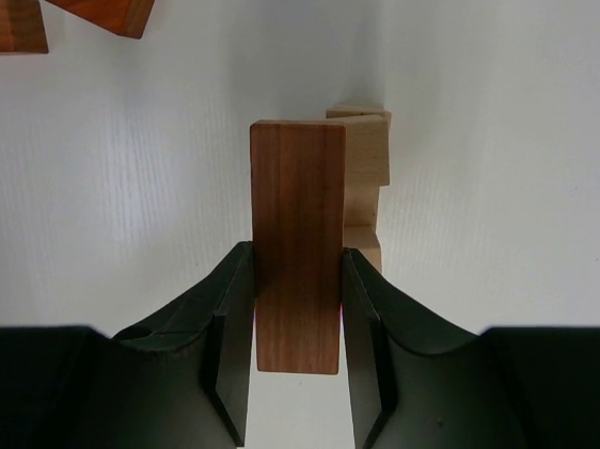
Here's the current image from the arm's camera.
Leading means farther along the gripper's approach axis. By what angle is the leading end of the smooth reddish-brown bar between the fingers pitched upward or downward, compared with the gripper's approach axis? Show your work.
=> Ends: upper column 298, row 121; lower column 295, row 374
Axis, lower to upper (right, down, forward): x=0.01, y=-0.95, z=-0.31
Fingers: x=0.00, y=-0.79, z=0.61
Result: 55 degrees upward
